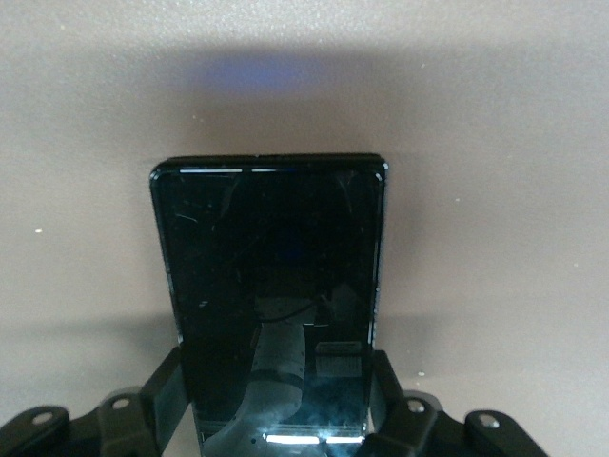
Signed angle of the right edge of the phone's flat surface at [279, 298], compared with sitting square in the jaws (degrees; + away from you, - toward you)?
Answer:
-2
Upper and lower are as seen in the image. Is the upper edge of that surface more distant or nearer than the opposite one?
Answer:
nearer
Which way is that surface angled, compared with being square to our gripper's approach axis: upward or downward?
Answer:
downward
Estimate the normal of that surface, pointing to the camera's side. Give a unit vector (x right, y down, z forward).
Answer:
(-0.03, 0.35, -0.93)
